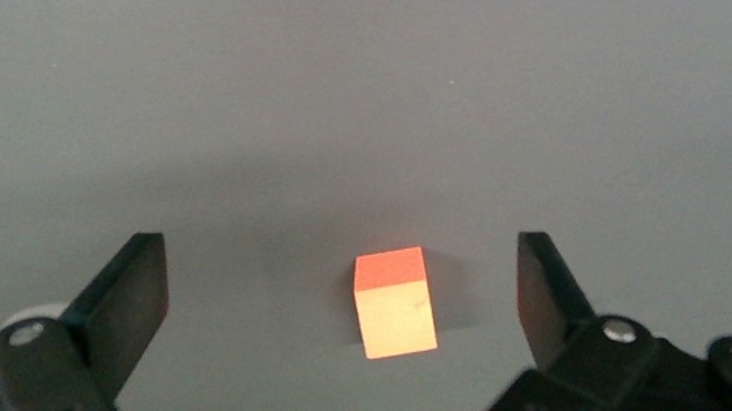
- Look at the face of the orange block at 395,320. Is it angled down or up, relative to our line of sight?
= down
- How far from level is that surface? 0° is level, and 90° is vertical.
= 2 degrees
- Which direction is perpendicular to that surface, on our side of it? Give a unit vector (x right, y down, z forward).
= (-0.03, 0.36, -0.93)
